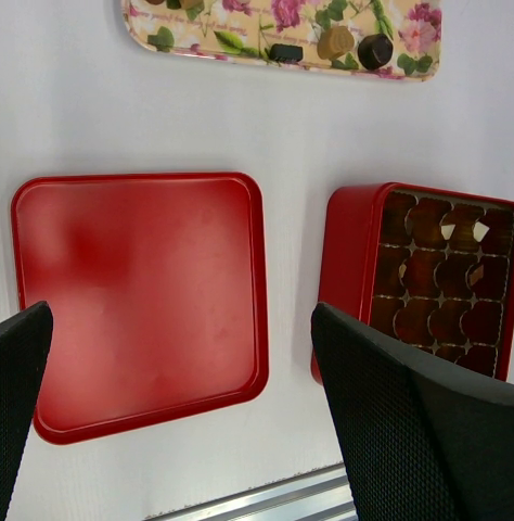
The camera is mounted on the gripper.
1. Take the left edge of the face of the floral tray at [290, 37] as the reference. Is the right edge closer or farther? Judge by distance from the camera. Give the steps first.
Normal (right, down, forward): [0.51, 0.12, -0.85]
Result: Farther.
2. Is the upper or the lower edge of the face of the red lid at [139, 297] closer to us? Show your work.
Normal (right, down, forward): [0.51, 0.09, -0.86]
Result: Upper.
